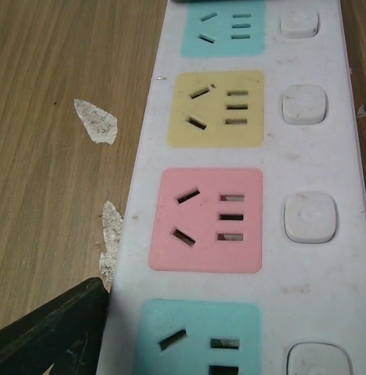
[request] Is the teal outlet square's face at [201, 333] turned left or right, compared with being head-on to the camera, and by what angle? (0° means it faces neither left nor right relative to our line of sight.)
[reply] 11° left.
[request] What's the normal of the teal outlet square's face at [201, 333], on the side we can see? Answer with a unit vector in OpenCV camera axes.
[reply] (-0.24, -0.40, -0.88)
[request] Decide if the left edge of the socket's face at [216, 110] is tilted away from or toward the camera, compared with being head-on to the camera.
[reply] Away from the camera.
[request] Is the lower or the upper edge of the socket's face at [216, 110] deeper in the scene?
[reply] The upper edge.
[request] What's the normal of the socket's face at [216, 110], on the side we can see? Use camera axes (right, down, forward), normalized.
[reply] (-0.24, -0.40, -0.88)
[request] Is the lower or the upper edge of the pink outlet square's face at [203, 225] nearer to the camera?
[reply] The lower edge.
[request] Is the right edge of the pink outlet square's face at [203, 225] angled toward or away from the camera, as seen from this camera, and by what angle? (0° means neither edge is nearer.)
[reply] 11° toward the camera.
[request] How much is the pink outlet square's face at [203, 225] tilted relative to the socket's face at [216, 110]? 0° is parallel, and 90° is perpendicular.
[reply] 0°.
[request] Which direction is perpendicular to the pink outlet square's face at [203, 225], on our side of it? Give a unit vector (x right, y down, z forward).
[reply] (-0.25, -0.40, -0.88)
